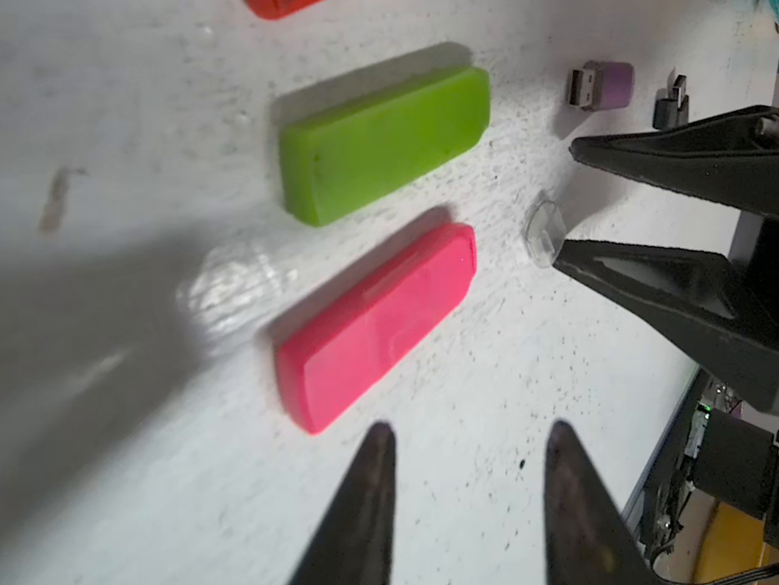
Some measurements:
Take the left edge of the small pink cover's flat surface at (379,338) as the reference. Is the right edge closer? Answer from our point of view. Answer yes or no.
No

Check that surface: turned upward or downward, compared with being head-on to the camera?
Down

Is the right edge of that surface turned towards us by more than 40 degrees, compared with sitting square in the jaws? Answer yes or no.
No

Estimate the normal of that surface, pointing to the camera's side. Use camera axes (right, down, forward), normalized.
(0.71, 0.32, -0.63)

